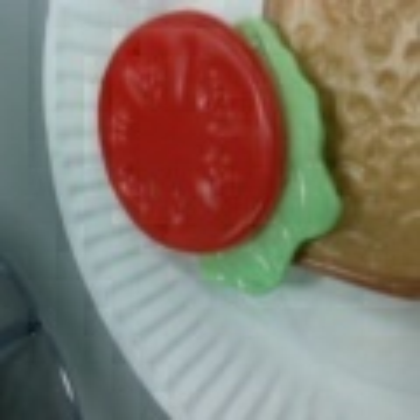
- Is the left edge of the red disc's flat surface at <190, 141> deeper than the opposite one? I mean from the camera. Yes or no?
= Yes
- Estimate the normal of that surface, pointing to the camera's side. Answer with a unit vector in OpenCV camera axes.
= (-0.66, 0.16, -0.74)
